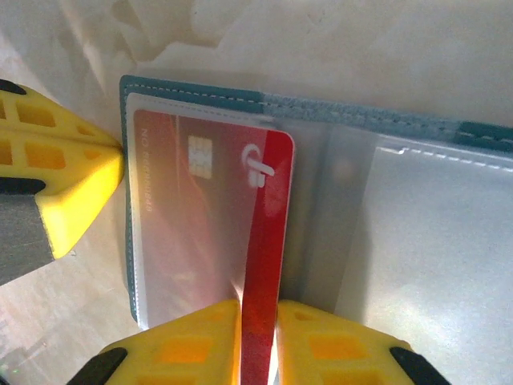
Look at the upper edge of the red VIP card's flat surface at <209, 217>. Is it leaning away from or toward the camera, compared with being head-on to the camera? toward
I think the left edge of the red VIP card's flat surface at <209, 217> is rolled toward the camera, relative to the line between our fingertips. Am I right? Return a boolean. false
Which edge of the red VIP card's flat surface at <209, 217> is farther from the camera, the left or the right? left
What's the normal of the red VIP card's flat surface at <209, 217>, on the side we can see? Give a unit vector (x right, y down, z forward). (-0.56, 0.24, -0.79)
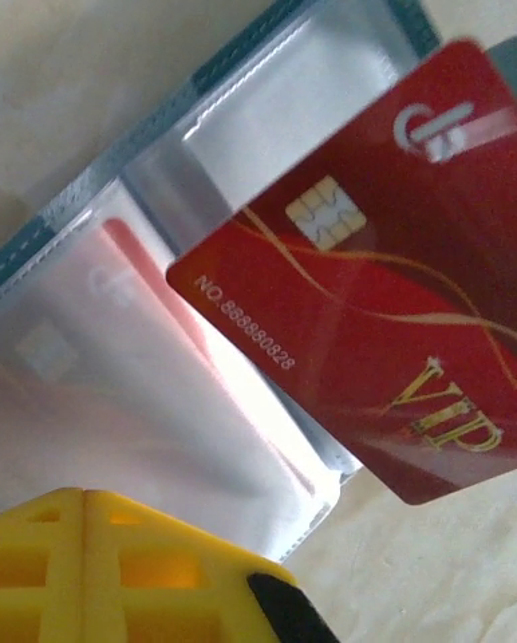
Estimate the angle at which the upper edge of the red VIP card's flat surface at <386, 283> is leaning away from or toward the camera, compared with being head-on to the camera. toward by 32°
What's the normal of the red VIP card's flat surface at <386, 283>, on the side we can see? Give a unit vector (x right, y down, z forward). (0.05, 0.57, -0.82)
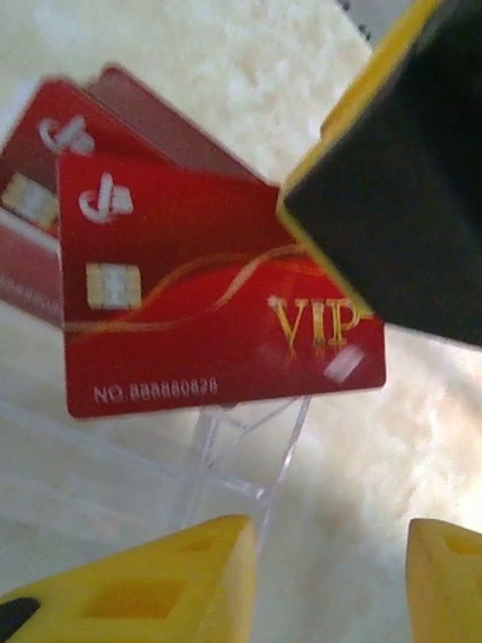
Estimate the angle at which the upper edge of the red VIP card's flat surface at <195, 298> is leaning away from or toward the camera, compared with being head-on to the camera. away by 5°
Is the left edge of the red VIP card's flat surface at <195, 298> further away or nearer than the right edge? nearer
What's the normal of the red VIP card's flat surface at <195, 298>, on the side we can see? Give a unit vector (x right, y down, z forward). (0.46, -0.05, -0.89)
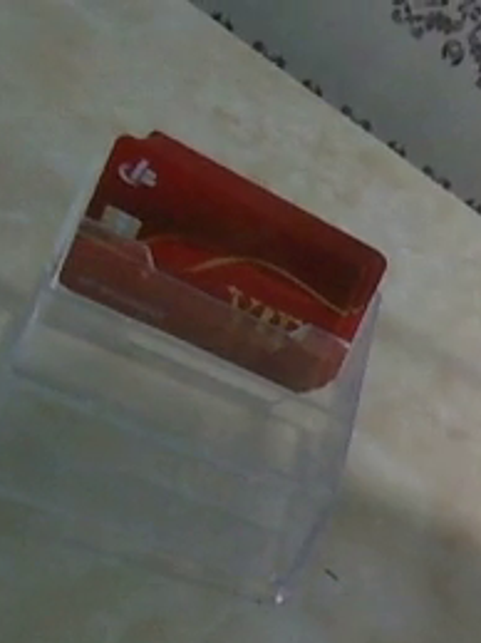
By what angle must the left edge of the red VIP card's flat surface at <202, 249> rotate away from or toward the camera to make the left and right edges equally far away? turn it away from the camera by 5°
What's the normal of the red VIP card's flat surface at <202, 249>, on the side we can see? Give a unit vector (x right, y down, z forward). (0.11, 0.04, -0.99)
